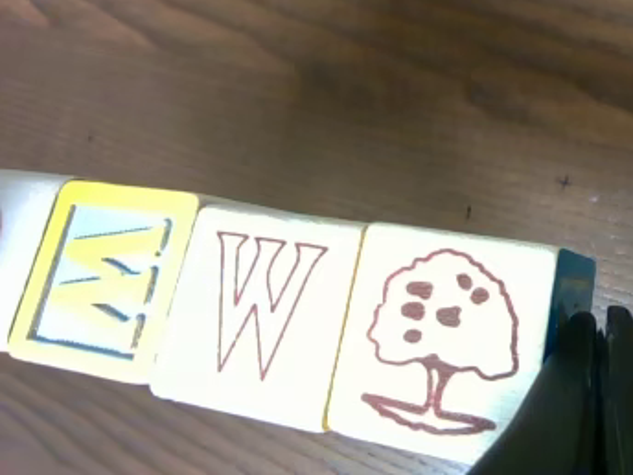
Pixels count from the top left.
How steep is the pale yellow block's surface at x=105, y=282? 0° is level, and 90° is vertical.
3 deg
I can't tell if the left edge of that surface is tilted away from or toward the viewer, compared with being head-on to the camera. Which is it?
away
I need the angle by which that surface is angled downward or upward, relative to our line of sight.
6 deg up
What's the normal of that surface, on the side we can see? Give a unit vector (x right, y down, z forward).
[-0.61, -0.10, -0.79]
